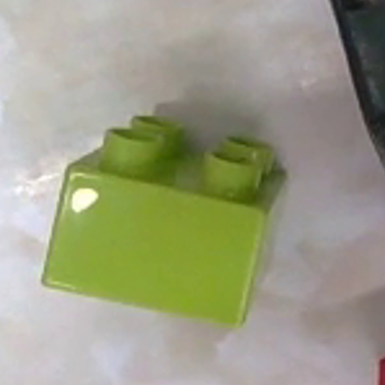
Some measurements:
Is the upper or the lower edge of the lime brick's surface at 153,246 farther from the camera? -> Lower
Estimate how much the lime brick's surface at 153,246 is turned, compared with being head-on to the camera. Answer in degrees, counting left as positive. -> 12
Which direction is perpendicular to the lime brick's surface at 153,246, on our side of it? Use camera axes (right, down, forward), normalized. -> x=-0.18, y=0.20, z=-0.96
